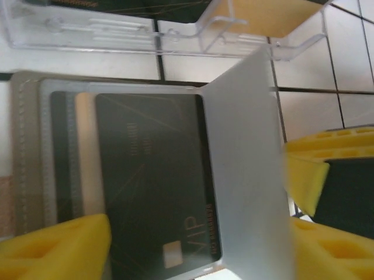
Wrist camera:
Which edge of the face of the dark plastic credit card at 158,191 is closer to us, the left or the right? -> left
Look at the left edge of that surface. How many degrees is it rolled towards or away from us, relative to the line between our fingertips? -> 31° towards
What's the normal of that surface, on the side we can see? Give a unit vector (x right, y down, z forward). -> [0.51, -0.14, -0.85]
